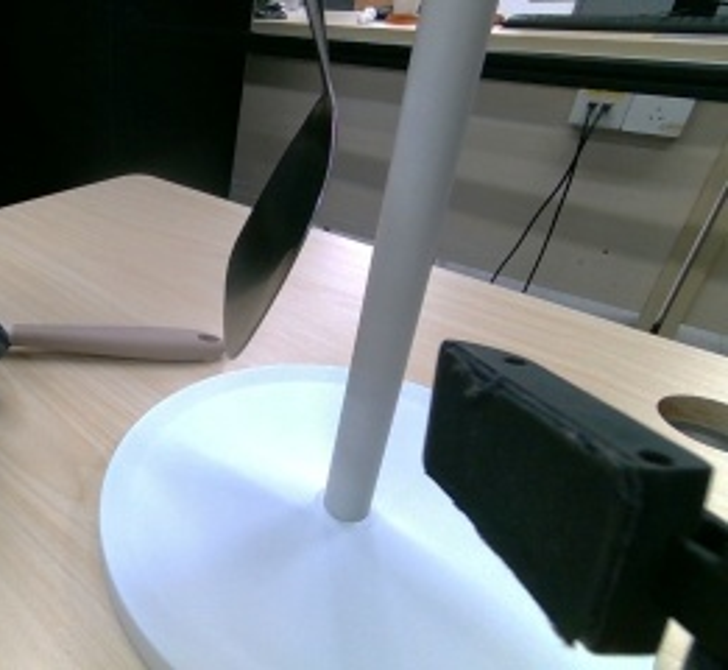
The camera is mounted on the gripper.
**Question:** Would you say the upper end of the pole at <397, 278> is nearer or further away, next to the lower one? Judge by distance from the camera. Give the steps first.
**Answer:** Ends: upper <460, 1>; lower <340, 521>
Axis, lower to upper (right, down, forward): x=0.17, y=-0.87, z=-0.47
Result: Nearer.

